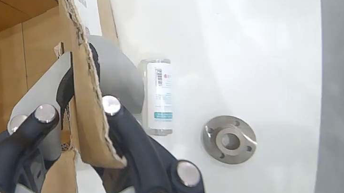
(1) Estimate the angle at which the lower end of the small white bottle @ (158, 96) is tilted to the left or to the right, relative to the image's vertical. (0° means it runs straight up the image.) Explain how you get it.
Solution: Ends: lower (157, 135); upper (158, 58)
Result: to the left by 1°
